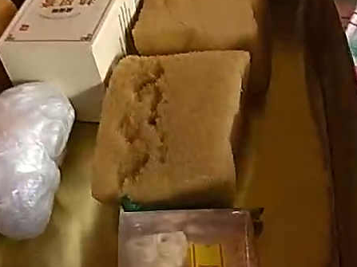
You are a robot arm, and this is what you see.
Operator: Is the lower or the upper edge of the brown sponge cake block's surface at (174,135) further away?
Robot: Upper.
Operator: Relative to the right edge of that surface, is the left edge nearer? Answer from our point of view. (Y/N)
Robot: N
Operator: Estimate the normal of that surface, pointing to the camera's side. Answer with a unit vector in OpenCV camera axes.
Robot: [-0.25, -0.51, -0.82]
